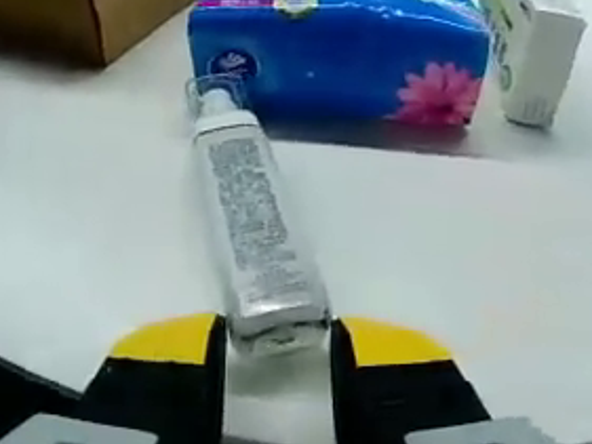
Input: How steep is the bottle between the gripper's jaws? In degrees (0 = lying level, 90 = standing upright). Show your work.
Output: Ends: upper (213, 75); lower (288, 354)
Axis, lower to upper (right, down, forward): (-0.27, -0.75, 0.60)
Up: (0.02, -0.60, -0.80)
Result: 2°
